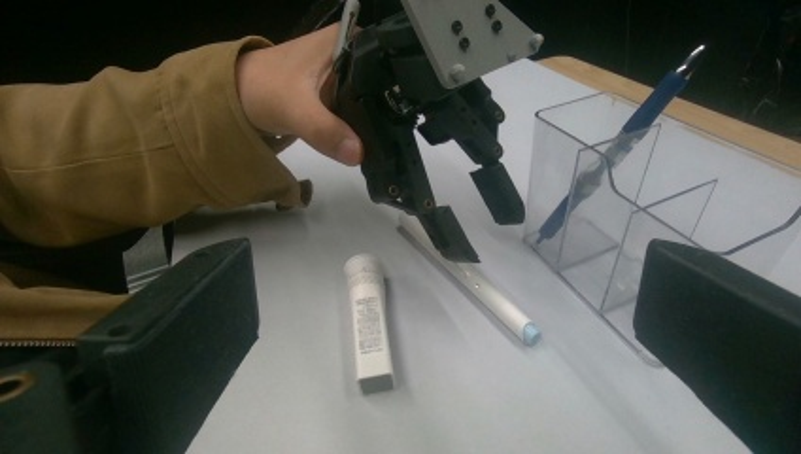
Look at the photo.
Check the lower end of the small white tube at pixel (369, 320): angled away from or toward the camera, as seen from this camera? toward the camera
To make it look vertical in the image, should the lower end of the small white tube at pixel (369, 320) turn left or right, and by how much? turn it 5 deg left
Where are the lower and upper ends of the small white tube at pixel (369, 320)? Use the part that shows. (375, 392) and (363, 254)
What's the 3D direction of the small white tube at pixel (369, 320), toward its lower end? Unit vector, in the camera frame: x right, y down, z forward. [0.12, 0.65, -0.75]
